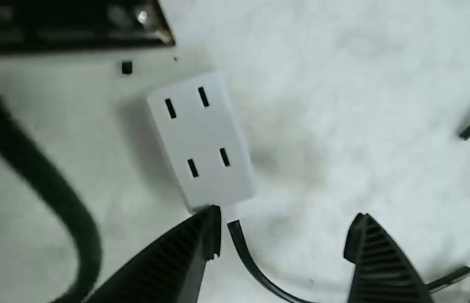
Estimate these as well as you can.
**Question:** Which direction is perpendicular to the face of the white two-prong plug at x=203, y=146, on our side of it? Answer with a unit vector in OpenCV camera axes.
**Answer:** (0.01, 0.10, -0.99)

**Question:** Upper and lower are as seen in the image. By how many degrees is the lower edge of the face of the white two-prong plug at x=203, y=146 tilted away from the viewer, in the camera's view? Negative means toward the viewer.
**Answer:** 5

